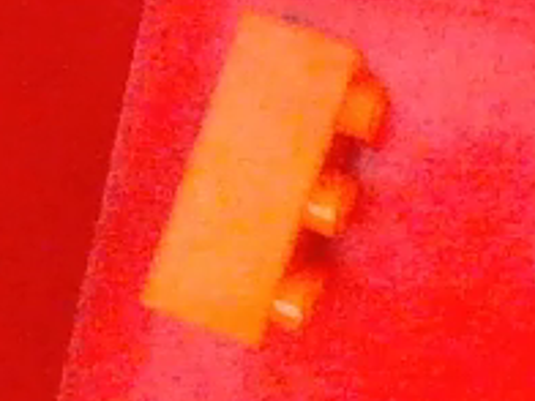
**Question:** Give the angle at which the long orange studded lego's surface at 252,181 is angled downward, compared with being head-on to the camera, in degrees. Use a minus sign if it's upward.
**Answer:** -2

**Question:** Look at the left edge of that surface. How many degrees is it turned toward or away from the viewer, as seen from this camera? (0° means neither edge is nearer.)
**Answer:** away from the viewer by 10°

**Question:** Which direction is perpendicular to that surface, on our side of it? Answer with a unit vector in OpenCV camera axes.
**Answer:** (-0.16, -0.01, -0.99)

